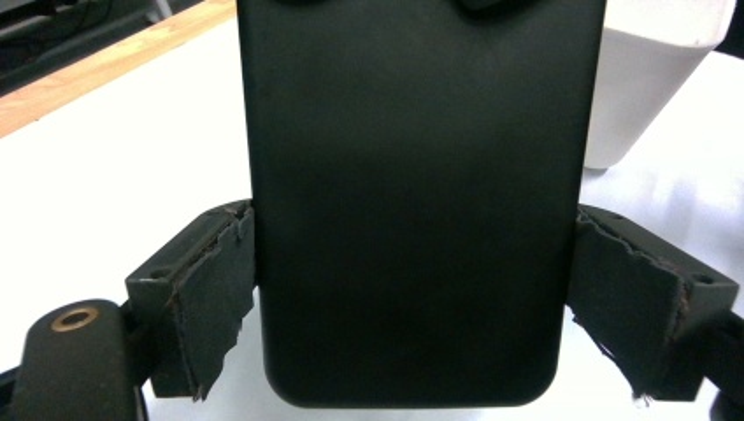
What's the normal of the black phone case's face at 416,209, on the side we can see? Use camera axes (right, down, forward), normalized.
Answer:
(-0.03, 0.20, -0.98)
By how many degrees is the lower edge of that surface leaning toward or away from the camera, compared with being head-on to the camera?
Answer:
11° away.
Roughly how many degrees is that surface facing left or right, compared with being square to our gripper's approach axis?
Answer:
2° left.
